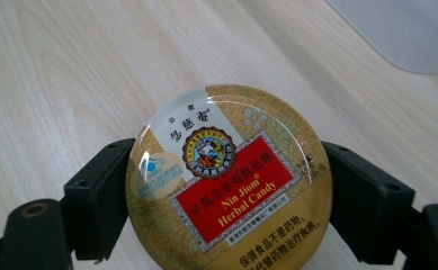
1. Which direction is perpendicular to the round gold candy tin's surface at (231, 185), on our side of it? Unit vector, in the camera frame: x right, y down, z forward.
[0.07, -0.24, -0.97]
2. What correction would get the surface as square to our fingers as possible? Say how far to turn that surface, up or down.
Turn it down by 32°.
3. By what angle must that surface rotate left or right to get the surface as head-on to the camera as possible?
Turn it left by 7°.
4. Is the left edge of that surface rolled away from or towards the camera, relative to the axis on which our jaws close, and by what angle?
Away by 1°.
